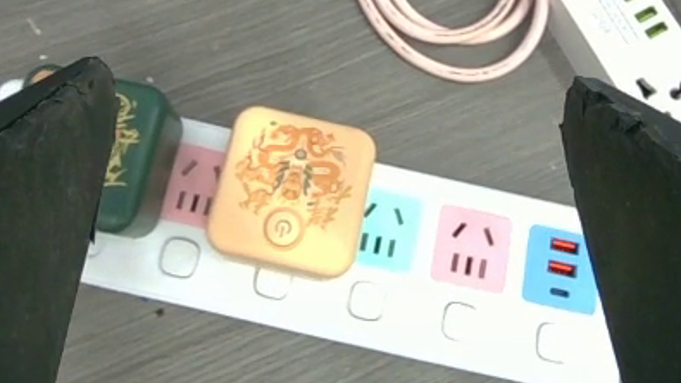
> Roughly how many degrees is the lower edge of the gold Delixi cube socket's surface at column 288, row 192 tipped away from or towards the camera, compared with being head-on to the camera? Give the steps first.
Normal (right, down, forward): [0.09, -0.13, -0.99]
Result: towards by 8 deg
